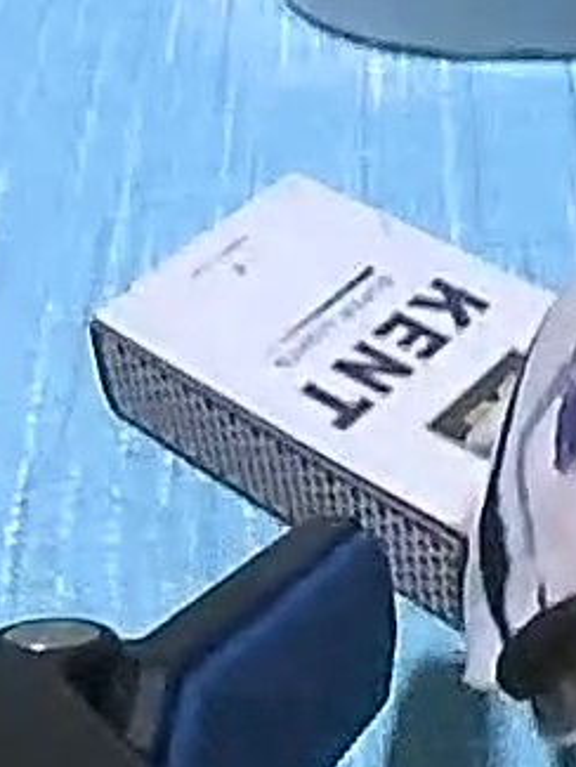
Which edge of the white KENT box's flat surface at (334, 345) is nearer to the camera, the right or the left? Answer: Right.
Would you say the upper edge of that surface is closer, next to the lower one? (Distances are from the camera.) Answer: No.
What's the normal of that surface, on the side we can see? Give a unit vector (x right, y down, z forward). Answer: (-0.12, -0.73, -0.67)
